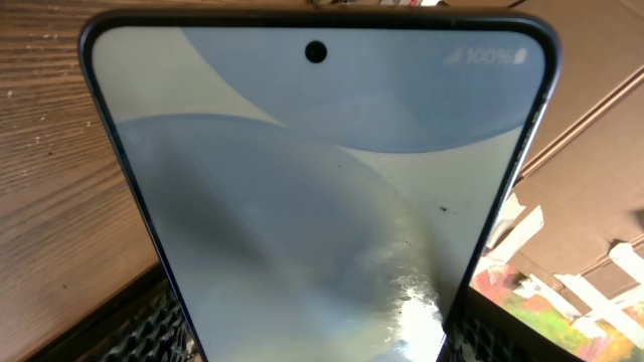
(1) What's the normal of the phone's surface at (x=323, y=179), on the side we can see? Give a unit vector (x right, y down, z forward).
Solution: x=-0.02, y=0.54, z=-0.84
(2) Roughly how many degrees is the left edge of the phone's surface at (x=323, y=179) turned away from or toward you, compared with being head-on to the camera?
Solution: 1 degree away
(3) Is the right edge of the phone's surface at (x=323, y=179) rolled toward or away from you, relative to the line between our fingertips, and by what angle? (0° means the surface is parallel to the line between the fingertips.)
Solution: 1 degree toward
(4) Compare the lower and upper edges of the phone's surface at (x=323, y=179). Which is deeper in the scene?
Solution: lower
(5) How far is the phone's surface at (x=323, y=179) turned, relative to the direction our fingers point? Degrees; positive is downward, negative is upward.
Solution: 7
